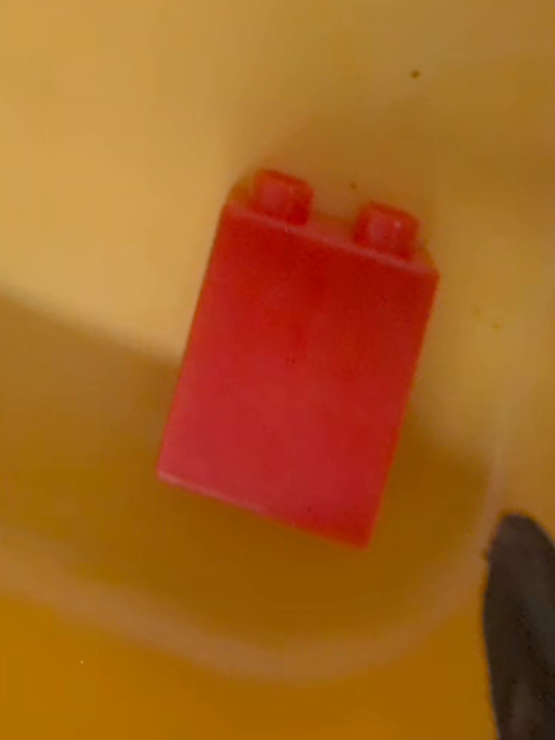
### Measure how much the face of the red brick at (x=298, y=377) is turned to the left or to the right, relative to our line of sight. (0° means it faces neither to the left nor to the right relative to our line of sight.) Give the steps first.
Normal (right, down, forward): [-0.05, 0.31, -0.95]
Result: 2° left

